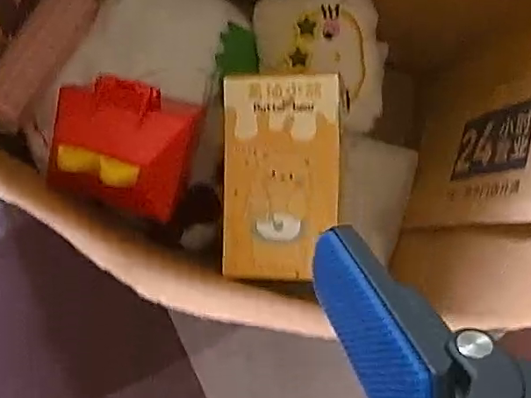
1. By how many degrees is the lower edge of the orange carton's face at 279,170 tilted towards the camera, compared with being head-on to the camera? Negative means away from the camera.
-7
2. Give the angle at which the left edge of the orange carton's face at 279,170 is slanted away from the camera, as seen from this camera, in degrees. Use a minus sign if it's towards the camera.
9
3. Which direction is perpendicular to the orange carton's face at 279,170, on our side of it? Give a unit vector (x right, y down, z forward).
x=-0.19, y=0.16, z=-0.97
